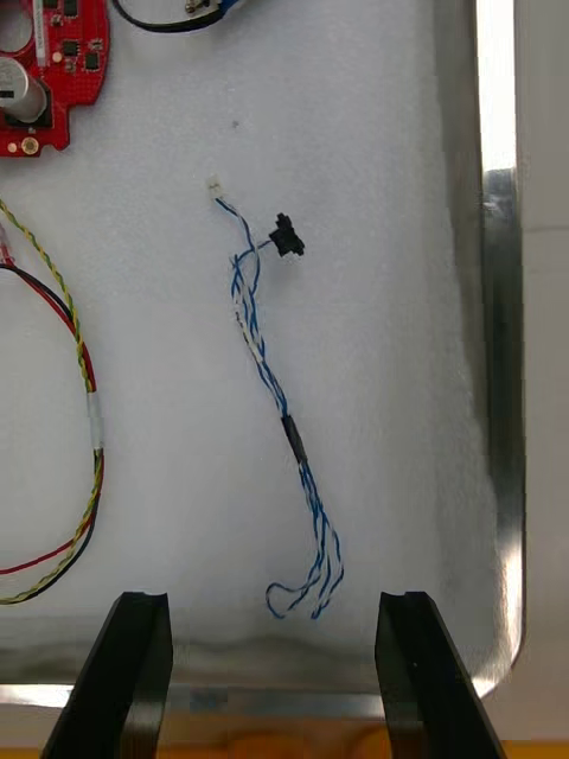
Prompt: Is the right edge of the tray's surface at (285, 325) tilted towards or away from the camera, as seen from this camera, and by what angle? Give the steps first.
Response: Normal (right, down, forward): (-0.10, 0.14, -0.99)
Result: 5° towards

